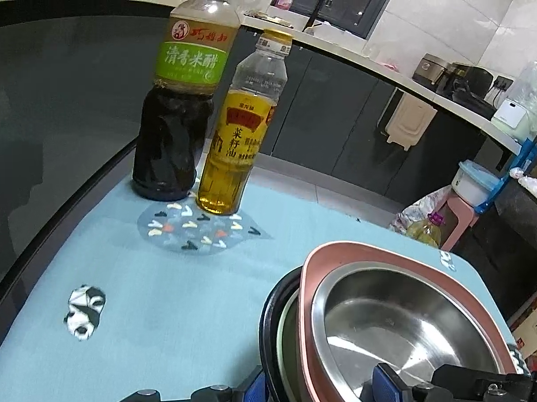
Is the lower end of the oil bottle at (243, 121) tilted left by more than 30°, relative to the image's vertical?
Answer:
no
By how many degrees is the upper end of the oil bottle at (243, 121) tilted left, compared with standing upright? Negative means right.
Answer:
-1
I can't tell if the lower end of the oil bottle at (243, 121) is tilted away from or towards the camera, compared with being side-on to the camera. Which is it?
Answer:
away from the camera
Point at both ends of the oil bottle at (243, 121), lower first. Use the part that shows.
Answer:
(212, 214) and (281, 32)
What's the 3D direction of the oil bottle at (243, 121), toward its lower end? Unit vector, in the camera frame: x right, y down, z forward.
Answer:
(-0.33, 0.85, 0.42)
